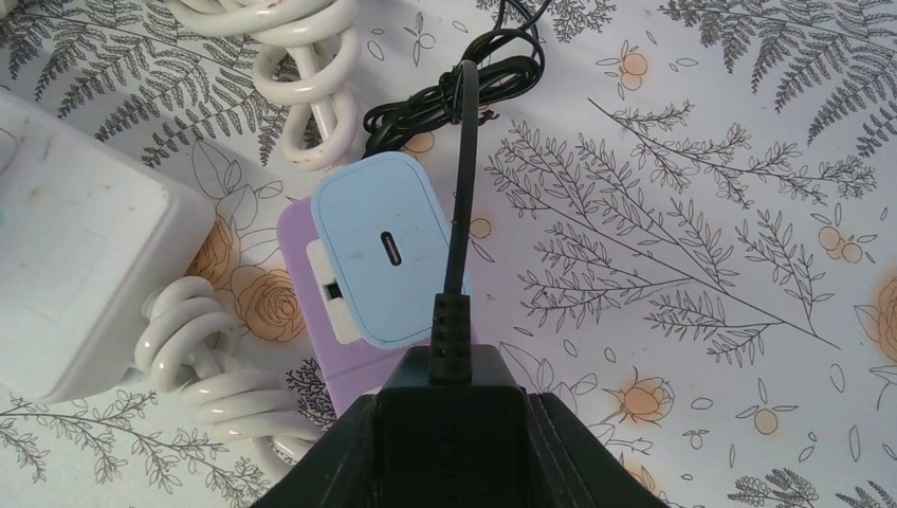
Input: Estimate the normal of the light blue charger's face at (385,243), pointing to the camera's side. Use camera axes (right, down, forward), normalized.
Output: [0.05, -0.16, -0.99]
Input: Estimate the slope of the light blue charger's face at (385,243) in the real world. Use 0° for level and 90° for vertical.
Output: 3 deg
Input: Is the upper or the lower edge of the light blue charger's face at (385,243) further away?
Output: upper
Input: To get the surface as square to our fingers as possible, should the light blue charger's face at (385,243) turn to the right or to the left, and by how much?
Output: turn it 7 deg left
